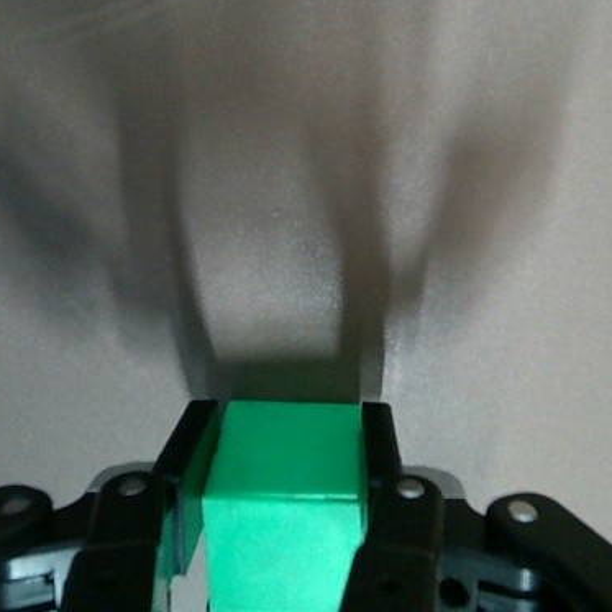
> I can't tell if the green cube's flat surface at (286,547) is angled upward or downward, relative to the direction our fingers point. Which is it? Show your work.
Normal (right, down, forward): [-0.02, 0.41, -0.91]
Fingers: [0.04, -0.21, 0.98]
Result: downward
